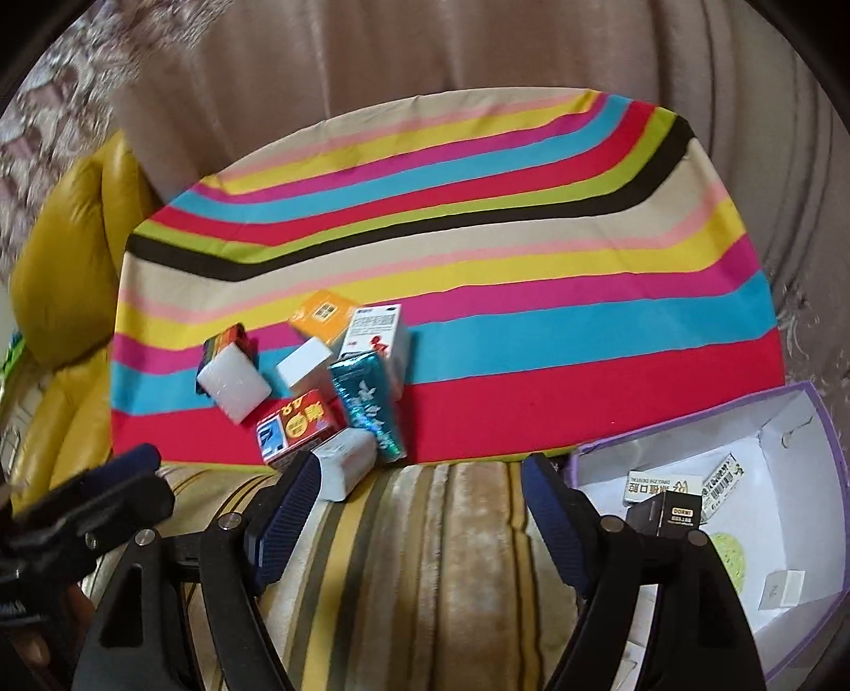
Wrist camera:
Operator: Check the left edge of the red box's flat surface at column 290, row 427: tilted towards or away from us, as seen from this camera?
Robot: away from us
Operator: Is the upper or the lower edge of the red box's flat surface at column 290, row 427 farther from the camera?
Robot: the upper edge
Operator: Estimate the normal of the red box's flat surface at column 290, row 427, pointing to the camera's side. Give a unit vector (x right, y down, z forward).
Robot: x=-0.22, y=-0.64, z=-0.73
